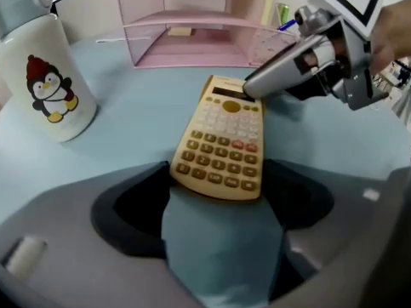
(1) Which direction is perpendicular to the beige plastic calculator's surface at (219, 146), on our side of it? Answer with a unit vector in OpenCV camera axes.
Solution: (0.00, -0.42, -0.91)
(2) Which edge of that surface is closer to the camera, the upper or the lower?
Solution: Lower
